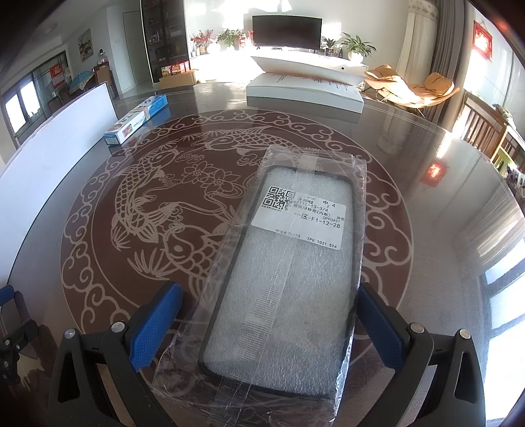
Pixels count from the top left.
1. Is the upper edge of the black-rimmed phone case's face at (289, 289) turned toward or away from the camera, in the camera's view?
away
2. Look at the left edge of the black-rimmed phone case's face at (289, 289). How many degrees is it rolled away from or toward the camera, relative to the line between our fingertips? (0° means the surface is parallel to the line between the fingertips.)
4° away
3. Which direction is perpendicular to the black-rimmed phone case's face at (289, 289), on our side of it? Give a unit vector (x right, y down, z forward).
[-0.07, -0.59, -0.80]
